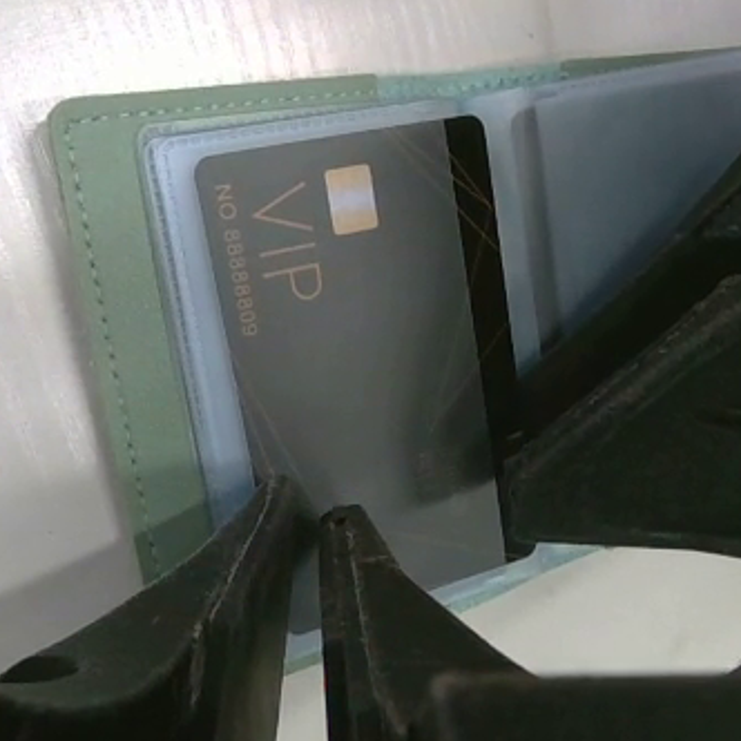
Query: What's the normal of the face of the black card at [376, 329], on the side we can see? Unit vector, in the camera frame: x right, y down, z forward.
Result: (0.42, 0.09, -0.90)
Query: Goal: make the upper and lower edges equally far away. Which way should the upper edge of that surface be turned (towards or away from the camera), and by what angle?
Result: turn it away from the camera by 3 deg
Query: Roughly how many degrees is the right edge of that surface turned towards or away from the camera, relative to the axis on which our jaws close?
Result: away by 23 deg
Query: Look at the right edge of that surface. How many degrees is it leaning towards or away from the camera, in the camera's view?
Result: away by 25 deg
